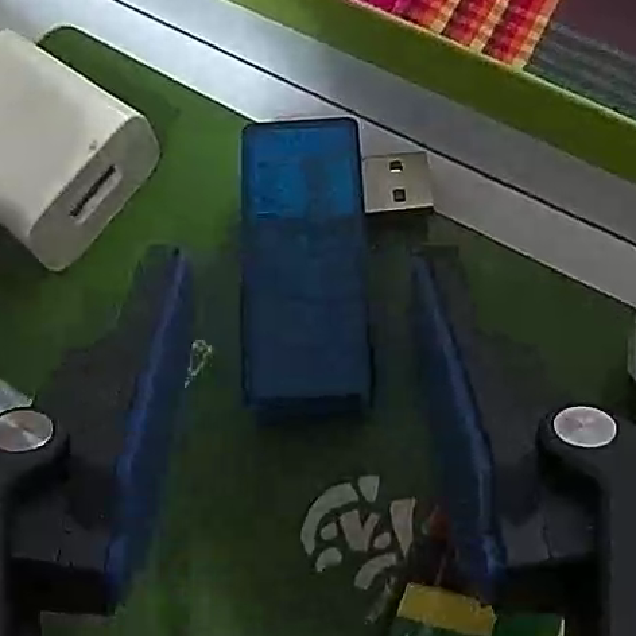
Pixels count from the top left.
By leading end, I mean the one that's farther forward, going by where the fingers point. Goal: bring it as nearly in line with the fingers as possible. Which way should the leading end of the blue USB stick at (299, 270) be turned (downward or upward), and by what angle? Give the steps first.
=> Ends: upper (292, 120); lower (306, 420)
Axis, lower to upper (right, down, forward): [-0.05, -0.96, 0.28]
Fingers: [-0.03, -0.54, 0.84]
Result: turn it 41 degrees downward
